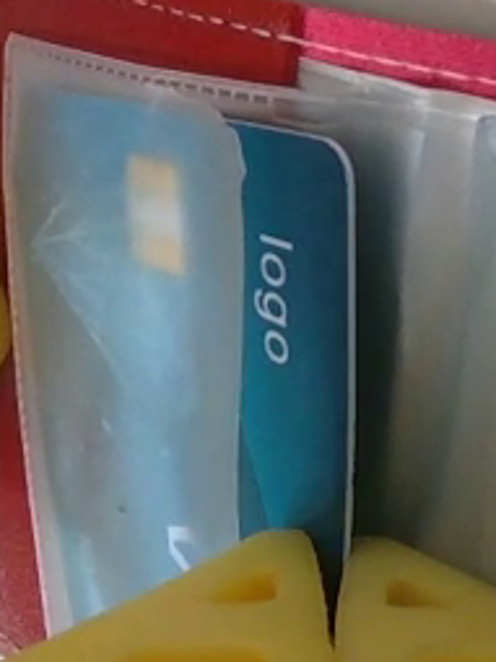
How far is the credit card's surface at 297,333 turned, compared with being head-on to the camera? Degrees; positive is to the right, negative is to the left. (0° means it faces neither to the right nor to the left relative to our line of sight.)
-47
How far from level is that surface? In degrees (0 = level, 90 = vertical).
4 deg
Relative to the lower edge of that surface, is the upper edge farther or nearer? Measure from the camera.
nearer
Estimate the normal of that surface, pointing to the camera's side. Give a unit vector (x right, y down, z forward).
[-0.75, 0.23, -0.62]
